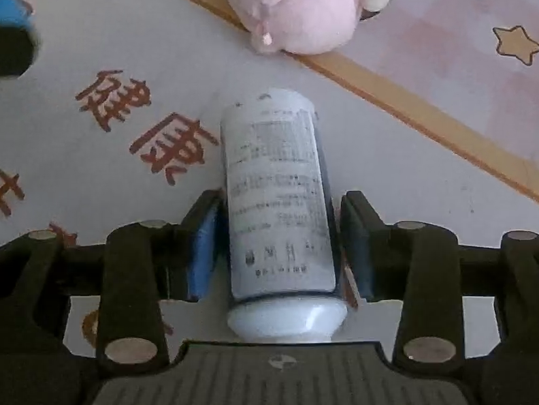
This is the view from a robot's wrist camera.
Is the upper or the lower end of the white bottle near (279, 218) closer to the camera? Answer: lower
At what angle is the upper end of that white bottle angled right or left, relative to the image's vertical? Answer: 7° left
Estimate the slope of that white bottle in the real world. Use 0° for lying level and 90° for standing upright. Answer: 3°
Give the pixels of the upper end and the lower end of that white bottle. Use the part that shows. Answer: (263, 90) and (296, 345)
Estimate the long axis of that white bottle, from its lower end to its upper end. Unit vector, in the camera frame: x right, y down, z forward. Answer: (-0.10, -0.88, 0.47)
